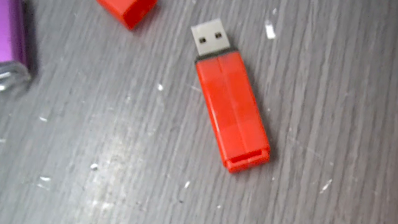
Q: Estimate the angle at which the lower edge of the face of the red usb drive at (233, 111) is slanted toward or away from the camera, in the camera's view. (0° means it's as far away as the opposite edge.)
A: toward the camera by 28 deg
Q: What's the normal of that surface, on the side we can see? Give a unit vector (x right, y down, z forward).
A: [-0.19, -0.45, -0.87]
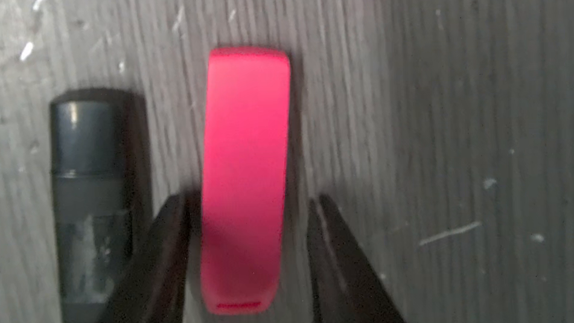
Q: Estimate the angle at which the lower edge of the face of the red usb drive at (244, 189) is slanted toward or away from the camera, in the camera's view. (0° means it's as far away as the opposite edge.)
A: away from the camera by 32 deg
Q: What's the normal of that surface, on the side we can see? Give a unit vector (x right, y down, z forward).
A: [0.13, 0.48, -0.87]
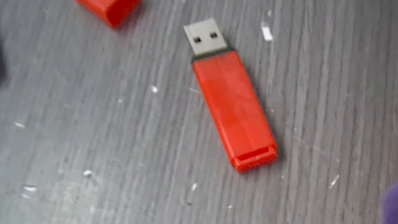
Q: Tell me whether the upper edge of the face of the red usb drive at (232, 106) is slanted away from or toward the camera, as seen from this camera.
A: away from the camera
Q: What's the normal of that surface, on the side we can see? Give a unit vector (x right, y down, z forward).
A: [-0.18, -0.53, -0.83]
